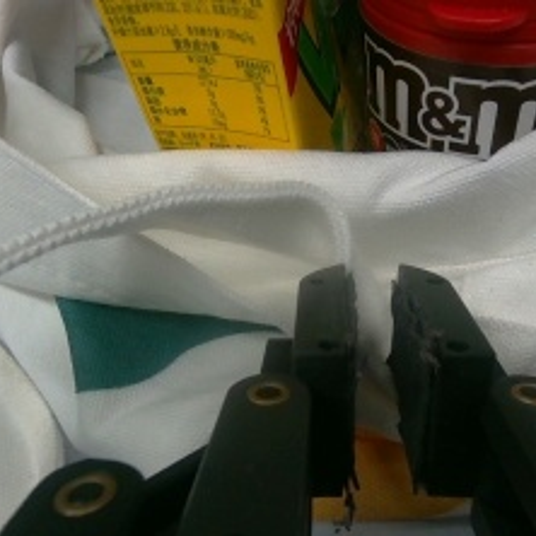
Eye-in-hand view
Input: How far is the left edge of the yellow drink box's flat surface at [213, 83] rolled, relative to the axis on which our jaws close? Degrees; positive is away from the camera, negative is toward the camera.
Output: 18
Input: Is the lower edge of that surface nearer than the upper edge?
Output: no
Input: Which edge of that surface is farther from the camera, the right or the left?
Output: left
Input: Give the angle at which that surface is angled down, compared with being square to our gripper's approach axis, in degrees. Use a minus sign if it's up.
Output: 36
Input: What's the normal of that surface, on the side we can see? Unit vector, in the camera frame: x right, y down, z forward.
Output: [-0.37, 0.74, -0.56]
